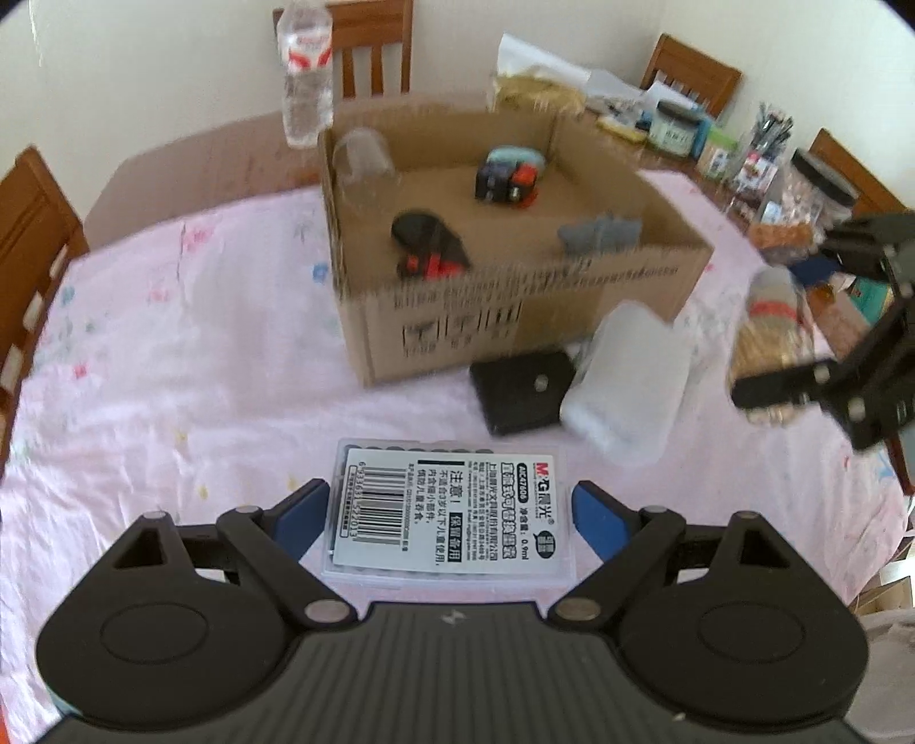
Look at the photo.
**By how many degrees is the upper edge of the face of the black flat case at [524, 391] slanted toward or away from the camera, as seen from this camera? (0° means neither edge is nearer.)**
34 degrees away

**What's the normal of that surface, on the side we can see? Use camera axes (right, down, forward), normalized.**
[0.06, -0.58, -0.81]

